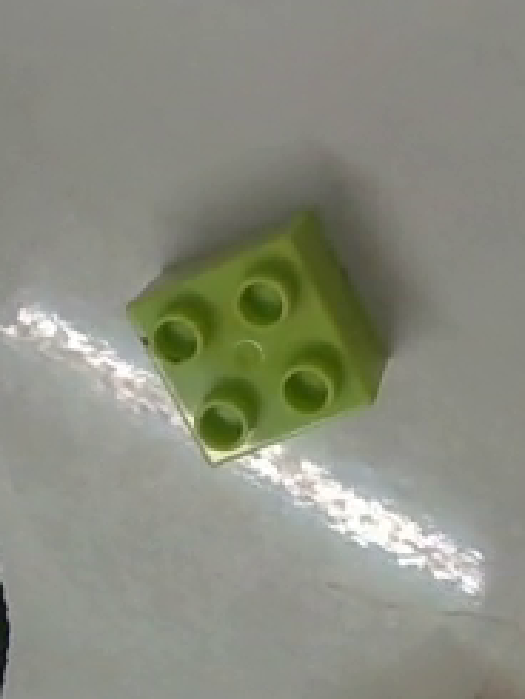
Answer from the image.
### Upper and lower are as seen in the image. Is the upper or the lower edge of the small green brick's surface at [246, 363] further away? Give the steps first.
Normal (right, down, forward): x=-0.24, y=0.33, z=-0.91
Result: The lower edge.

